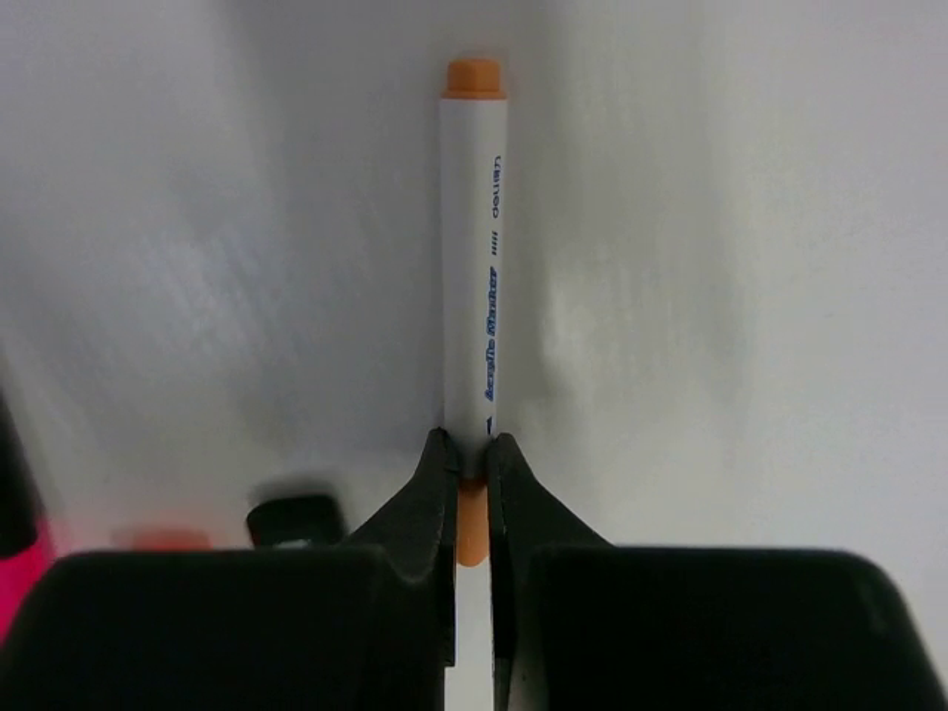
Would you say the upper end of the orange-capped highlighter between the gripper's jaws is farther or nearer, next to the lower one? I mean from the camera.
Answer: Nearer
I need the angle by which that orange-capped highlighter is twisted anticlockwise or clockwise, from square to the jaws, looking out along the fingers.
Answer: 1° clockwise
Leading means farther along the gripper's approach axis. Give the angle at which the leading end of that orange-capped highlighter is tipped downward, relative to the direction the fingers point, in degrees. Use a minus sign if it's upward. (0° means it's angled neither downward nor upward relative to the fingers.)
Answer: -63
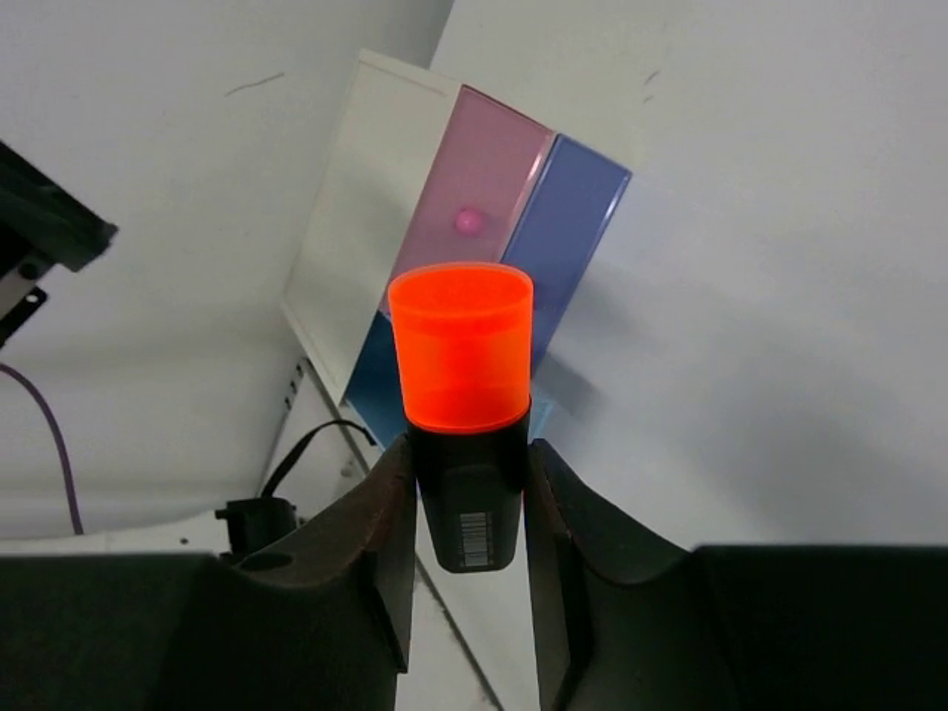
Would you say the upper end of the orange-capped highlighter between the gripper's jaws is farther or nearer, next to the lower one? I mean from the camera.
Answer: Nearer
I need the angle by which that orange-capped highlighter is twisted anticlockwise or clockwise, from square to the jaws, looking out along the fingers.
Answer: 3° anticlockwise
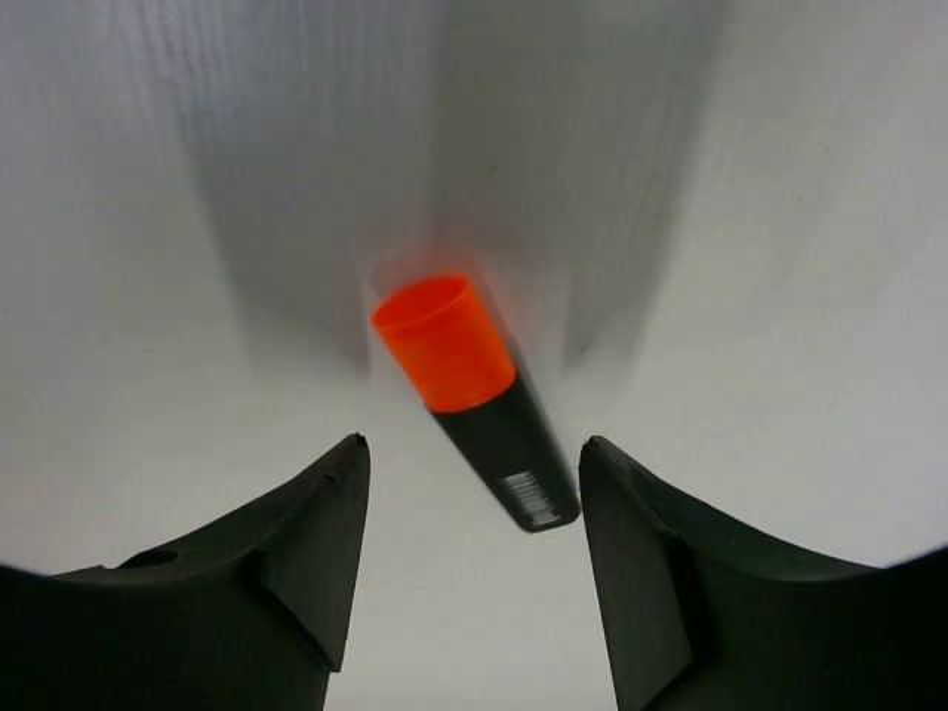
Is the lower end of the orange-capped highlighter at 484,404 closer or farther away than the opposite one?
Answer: Farther away
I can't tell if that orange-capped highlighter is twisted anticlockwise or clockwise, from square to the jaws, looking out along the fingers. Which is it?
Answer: Anticlockwise
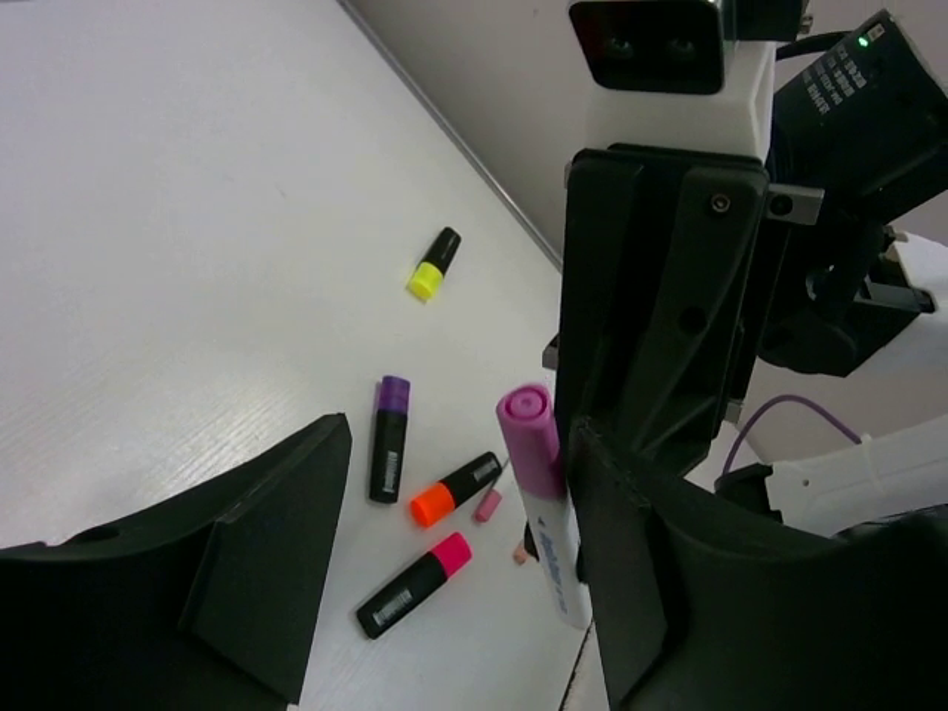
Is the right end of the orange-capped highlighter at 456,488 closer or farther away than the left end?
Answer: Farther away
